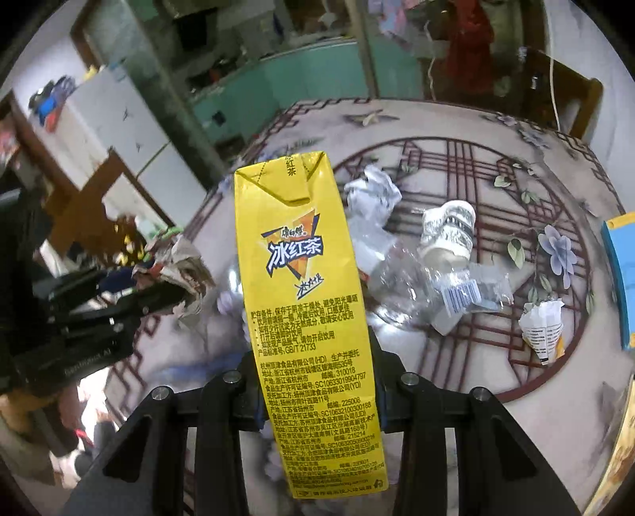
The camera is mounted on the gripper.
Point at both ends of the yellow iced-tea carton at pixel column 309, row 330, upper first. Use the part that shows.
column 283, row 155 and column 342, row 500
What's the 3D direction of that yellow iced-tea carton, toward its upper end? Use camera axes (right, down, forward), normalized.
[-0.16, -0.97, 0.18]
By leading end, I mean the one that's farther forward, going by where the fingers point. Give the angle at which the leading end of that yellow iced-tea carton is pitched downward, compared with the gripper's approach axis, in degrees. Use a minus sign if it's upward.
-67
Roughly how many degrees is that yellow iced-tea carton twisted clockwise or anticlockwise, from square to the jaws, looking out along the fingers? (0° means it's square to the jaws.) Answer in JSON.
{"direction": "anticlockwise", "degrees": 10}
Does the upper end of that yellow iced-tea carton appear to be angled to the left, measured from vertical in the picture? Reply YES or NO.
YES
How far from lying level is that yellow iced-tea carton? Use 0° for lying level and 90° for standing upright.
26 degrees
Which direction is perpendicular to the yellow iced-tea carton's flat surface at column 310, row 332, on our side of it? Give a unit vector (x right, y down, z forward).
[-0.01, -0.18, -0.98]
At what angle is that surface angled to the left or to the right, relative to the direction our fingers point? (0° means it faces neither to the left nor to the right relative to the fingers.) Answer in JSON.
{"direction": "left", "degrees": 1}
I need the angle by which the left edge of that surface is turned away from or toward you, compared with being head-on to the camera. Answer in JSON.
{"direction": "away", "degrees": 2}
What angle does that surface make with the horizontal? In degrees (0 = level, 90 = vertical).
28 degrees
